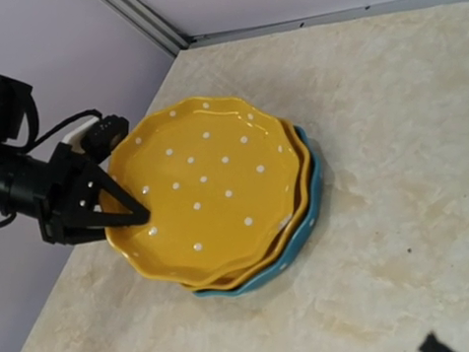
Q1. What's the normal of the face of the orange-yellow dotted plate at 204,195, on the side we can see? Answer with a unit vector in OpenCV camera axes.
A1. x=-0.24, y=-0.41, z=-0.88

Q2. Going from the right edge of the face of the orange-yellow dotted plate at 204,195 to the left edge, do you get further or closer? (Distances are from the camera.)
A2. Further.

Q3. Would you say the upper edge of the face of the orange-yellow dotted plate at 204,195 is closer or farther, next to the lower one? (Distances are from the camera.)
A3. Farther.

